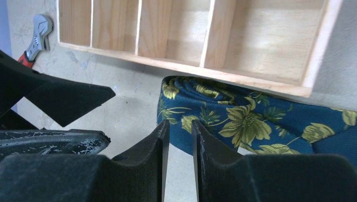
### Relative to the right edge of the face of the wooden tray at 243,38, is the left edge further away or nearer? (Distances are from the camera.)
Further away

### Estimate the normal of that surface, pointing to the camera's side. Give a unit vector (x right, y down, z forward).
x=-0.53, y=0.13, z=-0.84

